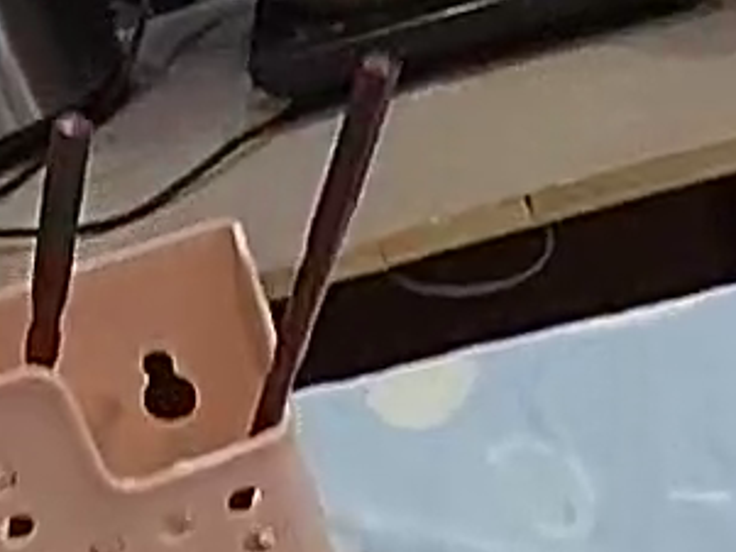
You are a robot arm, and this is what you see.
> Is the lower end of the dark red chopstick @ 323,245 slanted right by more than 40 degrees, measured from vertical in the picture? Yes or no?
no
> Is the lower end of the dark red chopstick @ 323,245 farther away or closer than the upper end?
farther away
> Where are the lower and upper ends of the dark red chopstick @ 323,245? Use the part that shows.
262,437 and 383,53
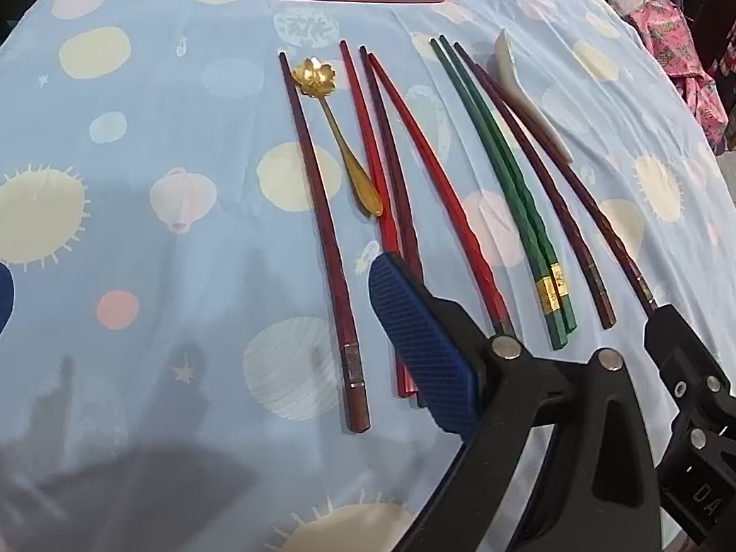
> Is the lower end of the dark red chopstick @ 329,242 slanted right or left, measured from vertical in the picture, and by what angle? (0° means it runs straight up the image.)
right by 12 degrees
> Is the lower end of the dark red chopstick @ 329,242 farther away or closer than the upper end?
closer
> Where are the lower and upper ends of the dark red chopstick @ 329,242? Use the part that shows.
360,432 and 280,52
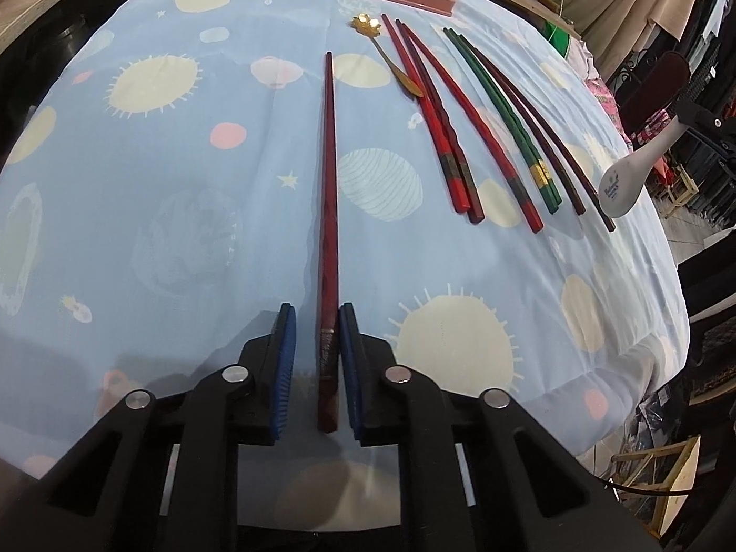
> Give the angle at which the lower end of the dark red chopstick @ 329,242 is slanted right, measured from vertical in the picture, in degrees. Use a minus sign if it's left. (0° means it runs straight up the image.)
0
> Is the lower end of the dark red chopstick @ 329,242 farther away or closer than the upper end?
closer
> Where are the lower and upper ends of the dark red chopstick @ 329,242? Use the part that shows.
327,432 and 328,51
